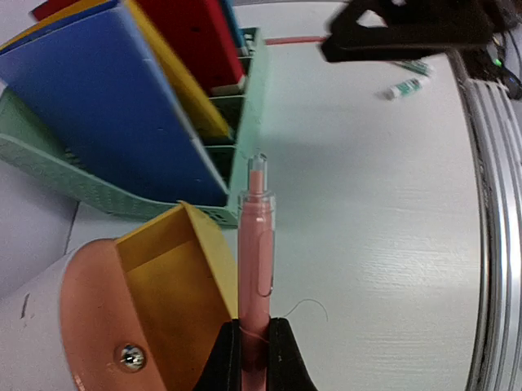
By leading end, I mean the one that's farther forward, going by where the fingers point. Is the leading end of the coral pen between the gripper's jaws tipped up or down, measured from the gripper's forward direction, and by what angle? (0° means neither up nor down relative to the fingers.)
68 degrees up
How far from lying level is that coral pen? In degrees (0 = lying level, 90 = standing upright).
23 degrees
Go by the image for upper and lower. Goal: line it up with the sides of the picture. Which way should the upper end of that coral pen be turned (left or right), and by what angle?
turn it 2 degrees left
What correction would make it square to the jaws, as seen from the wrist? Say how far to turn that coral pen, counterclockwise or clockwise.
turn it 2 degrees counterclockwise
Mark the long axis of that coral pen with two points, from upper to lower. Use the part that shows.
<258, 154> and <251, 390>
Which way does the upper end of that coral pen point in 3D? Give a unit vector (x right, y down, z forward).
[0.03, -1.00, -0.07]
